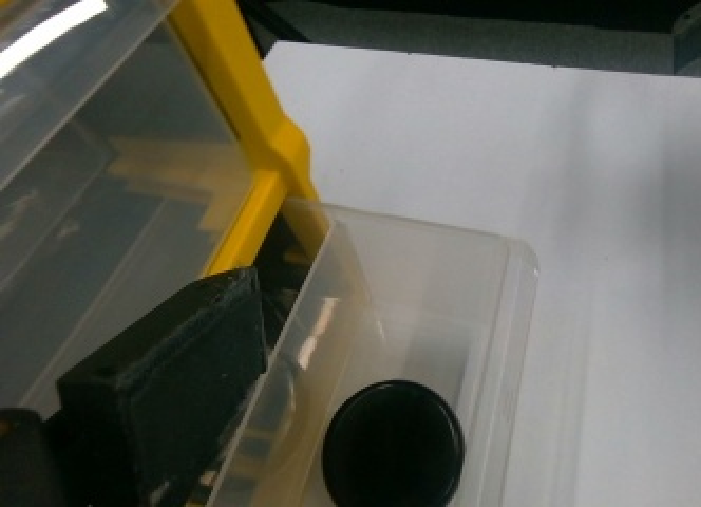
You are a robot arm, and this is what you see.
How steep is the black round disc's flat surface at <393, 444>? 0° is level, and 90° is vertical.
4°
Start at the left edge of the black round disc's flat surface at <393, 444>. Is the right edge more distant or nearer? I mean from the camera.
Nearer
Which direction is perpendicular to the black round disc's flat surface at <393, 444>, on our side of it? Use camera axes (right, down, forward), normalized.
x=-0.22, y=-0.47, z=-0.85
